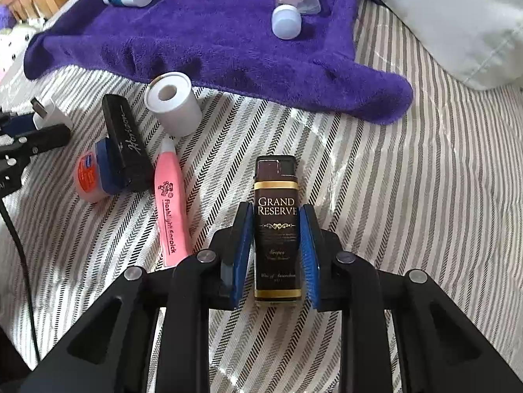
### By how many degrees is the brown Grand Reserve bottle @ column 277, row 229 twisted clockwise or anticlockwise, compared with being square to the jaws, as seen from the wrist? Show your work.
Ends: upper column 276, row 155; lower column 278, row 302
Axis, lower to upper (right, down, forward): x=0.01, y=-0.97, z=0.22
Fingers: x=0.06, y=-0.44, z=0.90
Result: Anticlockwise by 1 degree.

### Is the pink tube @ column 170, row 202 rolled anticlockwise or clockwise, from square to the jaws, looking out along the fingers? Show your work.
Ends: upper column 166, row 136; lower column 179, row 266
Axis, lower to upper (right, down, forward): x=-0.23, y=-0.93, z=0.29
Fingers: x=0.06, y=-0.44, z=0.90
Result: Anticlockwise.

